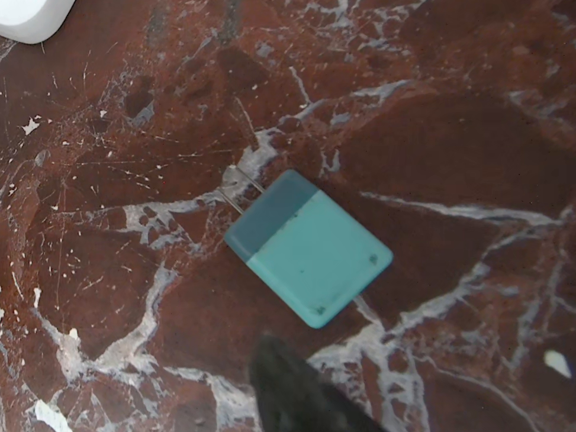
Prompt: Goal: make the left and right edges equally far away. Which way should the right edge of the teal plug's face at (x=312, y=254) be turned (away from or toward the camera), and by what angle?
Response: turn it toward the camera by 6°

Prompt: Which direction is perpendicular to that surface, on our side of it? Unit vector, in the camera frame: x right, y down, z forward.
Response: x=0.06, y=-0.06, z=-1.00

